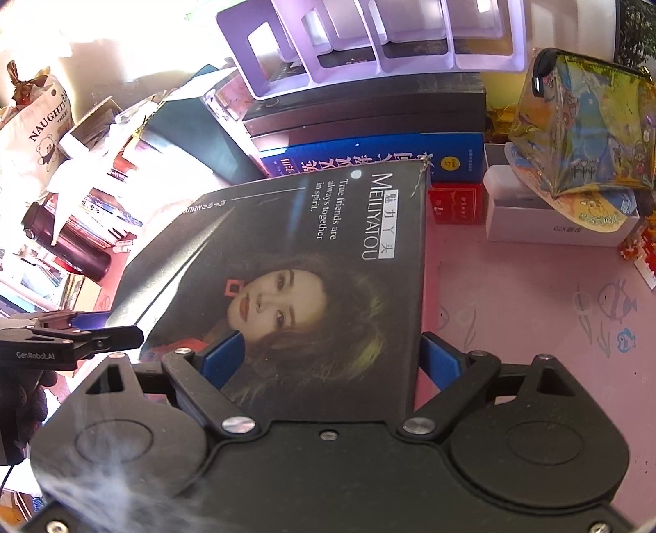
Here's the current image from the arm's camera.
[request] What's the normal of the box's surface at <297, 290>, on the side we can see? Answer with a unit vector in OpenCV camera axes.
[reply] (-0.37, -0.49, -0.79)
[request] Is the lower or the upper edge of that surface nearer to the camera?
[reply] lower
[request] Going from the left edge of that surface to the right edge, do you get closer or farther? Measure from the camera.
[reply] closer
